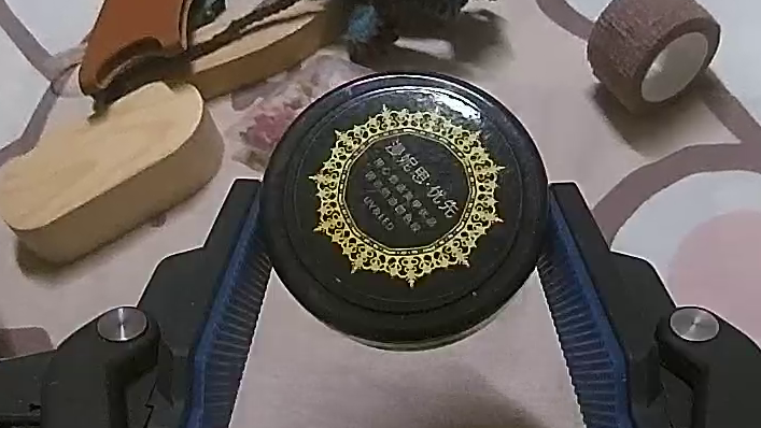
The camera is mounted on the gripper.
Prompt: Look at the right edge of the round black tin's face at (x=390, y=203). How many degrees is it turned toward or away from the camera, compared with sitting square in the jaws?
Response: 3° toward the camera

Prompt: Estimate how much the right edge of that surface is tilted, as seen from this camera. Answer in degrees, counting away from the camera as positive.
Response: -4

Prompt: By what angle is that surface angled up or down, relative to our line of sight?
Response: 18° up

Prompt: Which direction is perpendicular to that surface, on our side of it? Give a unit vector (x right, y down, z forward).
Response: [-0.08, -0.29, -0.95]

